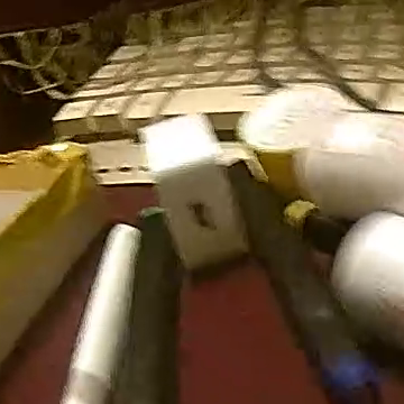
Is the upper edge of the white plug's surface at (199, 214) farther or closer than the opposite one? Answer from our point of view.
Closer
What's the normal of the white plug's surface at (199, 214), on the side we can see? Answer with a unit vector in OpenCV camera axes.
(0.05, 0.38, -0.93)
